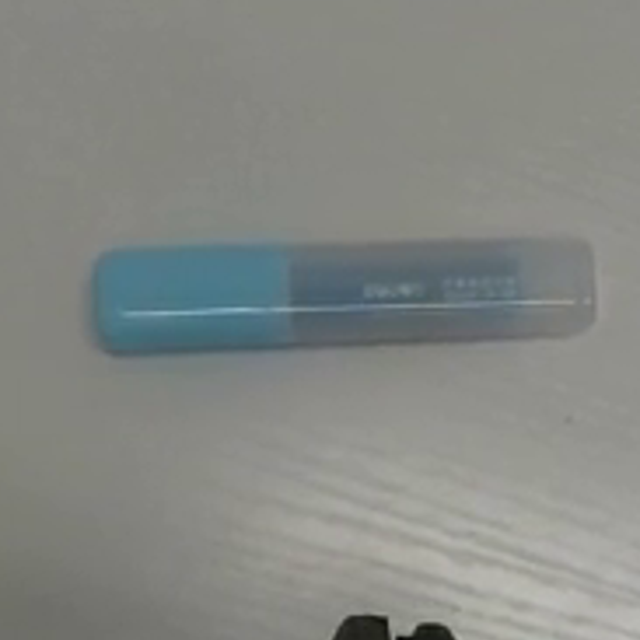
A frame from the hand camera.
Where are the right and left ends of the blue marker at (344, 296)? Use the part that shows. (593, 286) and (92, 306)
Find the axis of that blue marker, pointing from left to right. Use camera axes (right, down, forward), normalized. (1.00, -0.04, 0.09)
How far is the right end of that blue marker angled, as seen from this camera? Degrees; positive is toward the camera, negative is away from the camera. -6
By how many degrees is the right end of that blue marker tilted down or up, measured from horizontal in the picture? up by 2 degrees
